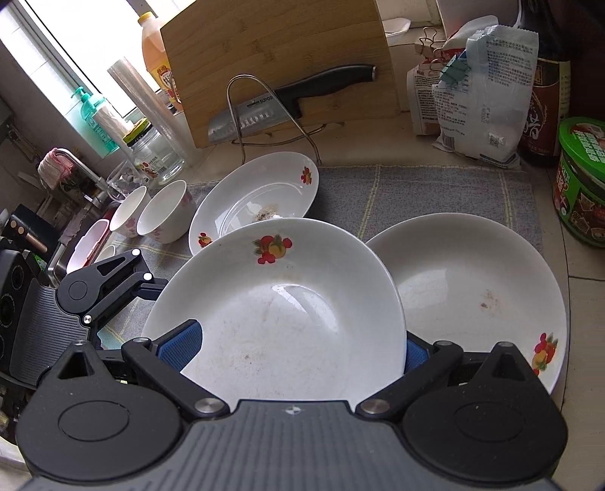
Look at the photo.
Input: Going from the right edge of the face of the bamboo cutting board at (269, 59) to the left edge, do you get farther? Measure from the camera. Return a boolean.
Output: True
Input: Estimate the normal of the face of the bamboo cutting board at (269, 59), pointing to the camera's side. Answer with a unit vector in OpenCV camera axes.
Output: (-0.49, 0.53, -0.69)
